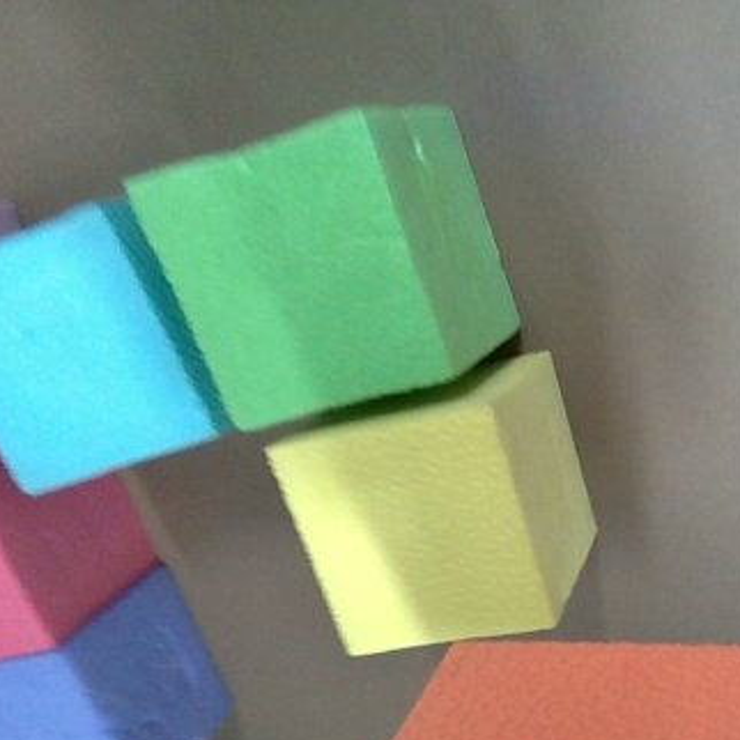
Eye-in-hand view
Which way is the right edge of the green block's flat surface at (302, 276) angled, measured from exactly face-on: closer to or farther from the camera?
closer

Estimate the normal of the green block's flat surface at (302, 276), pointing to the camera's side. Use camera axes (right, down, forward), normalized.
[-0.38, 0.22, -0.90]

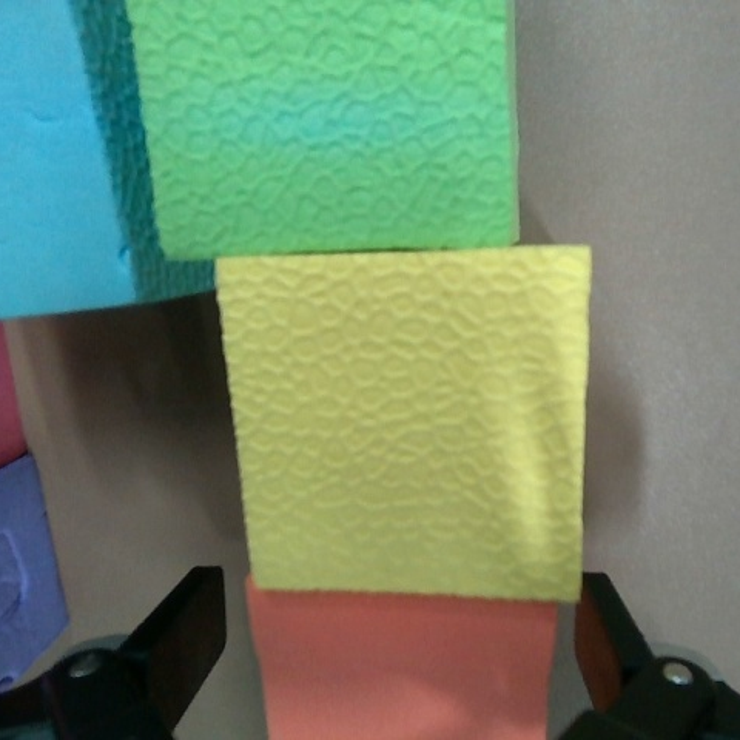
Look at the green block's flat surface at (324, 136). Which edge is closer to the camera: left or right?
right

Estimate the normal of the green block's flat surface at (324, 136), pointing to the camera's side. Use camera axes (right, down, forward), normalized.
[-0.22, 0.20, -0.95]

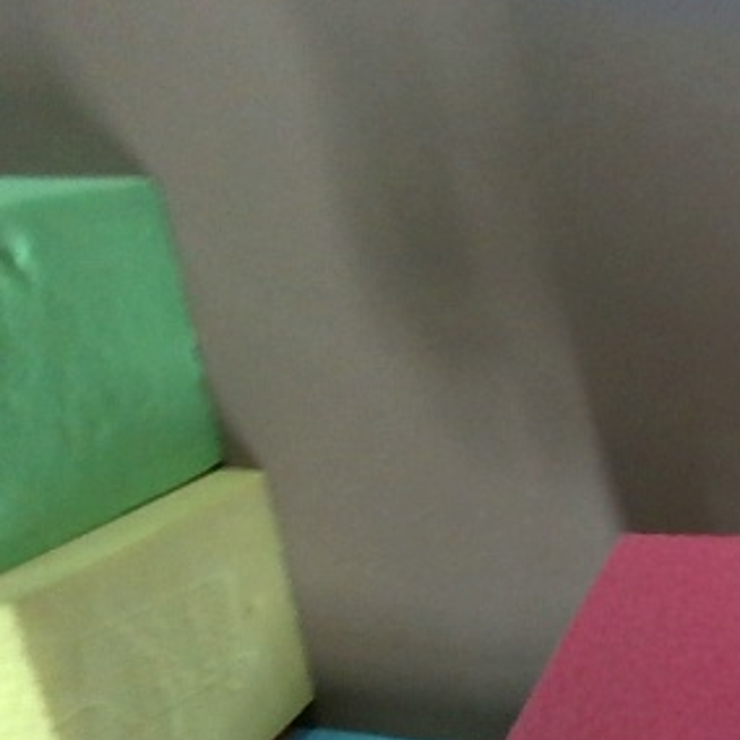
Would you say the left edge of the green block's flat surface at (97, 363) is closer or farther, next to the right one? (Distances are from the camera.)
closer

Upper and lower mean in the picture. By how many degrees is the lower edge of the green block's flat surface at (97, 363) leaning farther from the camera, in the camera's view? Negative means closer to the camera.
0

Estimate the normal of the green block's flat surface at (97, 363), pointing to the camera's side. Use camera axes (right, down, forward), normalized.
[0.83, 0.00, -0.57]

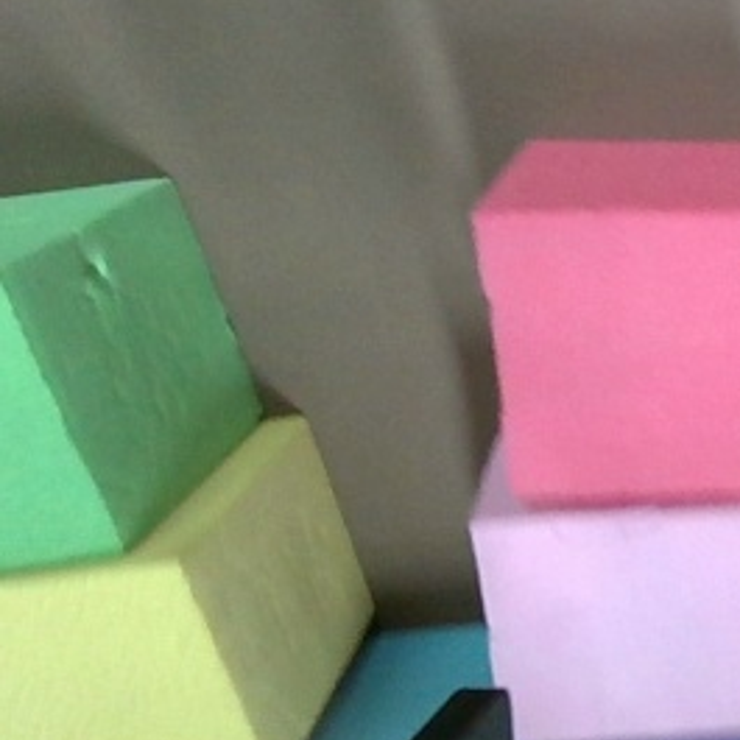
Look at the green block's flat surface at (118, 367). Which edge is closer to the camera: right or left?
left

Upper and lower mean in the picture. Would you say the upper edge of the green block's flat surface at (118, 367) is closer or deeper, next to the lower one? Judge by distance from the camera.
deeper

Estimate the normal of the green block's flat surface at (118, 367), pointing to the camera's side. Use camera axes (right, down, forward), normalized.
[0.89, -0.13, -0.43]

